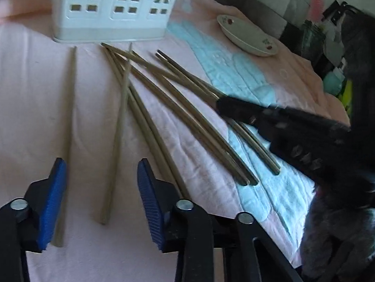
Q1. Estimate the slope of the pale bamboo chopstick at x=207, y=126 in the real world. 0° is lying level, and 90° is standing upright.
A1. 1°

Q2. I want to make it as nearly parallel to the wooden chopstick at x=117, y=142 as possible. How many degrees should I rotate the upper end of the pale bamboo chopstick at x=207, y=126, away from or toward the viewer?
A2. turn it away from the viewer by 28°

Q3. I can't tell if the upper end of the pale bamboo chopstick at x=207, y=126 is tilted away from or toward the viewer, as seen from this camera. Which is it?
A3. away from the viewer

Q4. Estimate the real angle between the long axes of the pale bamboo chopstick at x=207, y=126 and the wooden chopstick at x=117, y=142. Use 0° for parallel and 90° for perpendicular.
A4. 40°

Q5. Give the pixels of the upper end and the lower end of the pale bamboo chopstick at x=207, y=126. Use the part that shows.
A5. x=153, y=71 and x=257, y=184

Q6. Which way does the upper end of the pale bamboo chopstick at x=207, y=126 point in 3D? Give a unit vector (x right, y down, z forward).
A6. x=-0.66, y=-0.73, z=0.19

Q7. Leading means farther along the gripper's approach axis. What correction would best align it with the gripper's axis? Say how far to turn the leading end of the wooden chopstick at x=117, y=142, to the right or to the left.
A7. turn it to the left by 11°

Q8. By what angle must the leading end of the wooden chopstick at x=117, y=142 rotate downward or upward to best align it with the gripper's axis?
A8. turn it downward by 31°

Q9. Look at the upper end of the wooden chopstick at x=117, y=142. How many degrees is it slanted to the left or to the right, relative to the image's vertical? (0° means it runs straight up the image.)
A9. to the right by 9°

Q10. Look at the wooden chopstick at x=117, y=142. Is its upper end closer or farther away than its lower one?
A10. farther away

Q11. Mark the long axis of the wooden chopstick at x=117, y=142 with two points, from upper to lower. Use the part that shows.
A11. x=128, y=59 and x=104, y=224

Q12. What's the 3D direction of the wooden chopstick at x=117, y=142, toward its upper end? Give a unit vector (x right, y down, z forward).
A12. x=-0.09, y=-0.81, z=0.58

